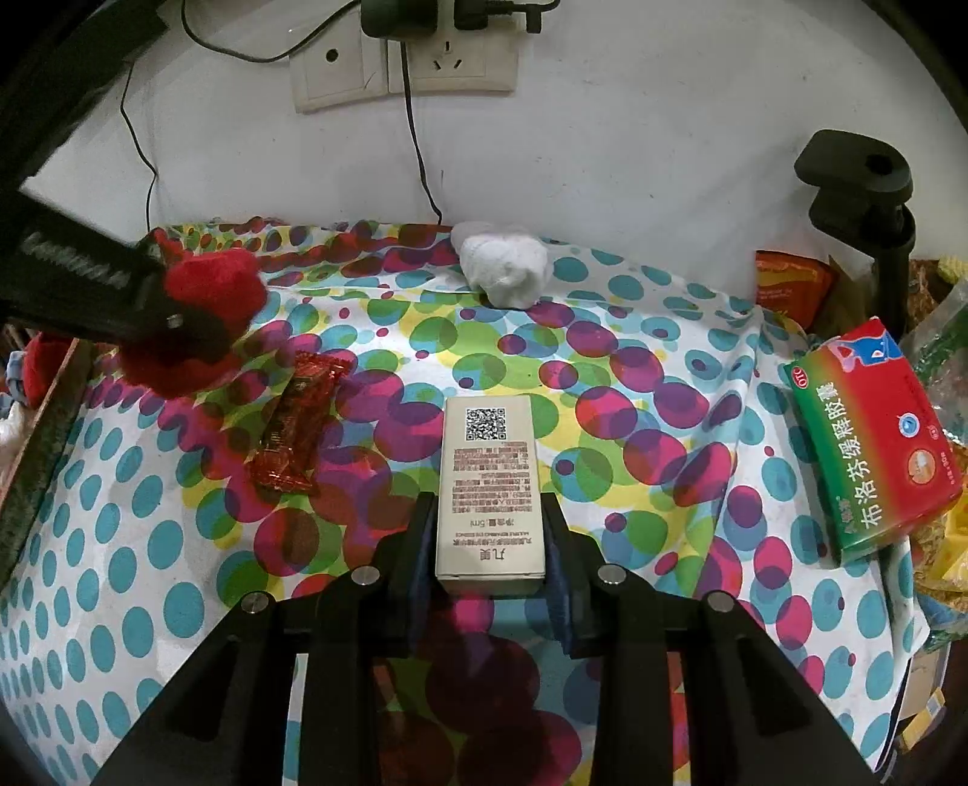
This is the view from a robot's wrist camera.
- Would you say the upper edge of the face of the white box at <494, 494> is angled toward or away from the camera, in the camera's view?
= away from the camera
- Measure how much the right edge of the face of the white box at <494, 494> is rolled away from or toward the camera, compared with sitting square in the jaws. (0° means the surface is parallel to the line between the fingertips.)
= toward the camera by 1 degree
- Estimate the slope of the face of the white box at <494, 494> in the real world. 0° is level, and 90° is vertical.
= 1 degree
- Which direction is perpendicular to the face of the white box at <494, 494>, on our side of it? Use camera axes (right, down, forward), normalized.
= x=-0.01, y=-0.65, z=-0.76
